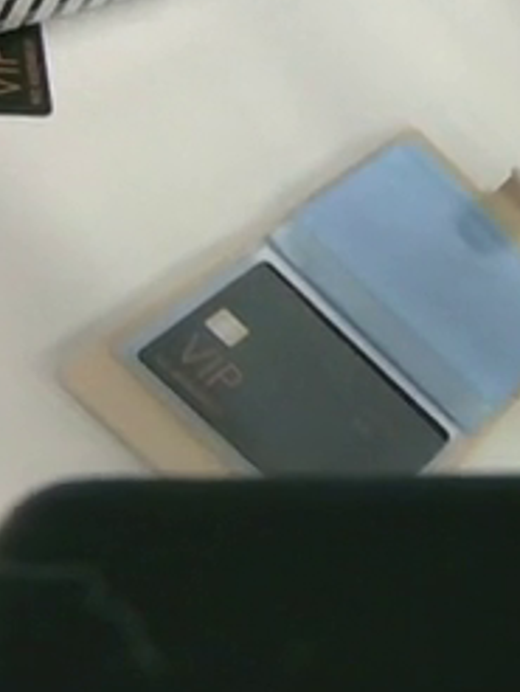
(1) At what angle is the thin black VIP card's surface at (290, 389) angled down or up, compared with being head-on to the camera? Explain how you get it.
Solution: Normal (right, down, forward): (0.29, -0.42, -0.86)
Result: 24 degrees up
